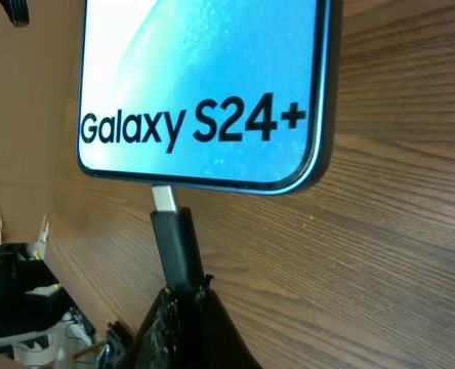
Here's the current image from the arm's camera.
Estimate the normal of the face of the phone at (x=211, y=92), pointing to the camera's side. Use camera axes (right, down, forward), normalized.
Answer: (-0.53, -0.02, -0.85)
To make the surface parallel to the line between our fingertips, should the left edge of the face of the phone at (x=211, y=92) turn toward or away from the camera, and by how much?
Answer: turn it toward the camera by 37 degrees
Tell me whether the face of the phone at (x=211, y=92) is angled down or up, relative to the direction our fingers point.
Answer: up
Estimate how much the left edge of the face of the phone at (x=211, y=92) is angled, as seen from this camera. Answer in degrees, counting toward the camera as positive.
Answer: -36
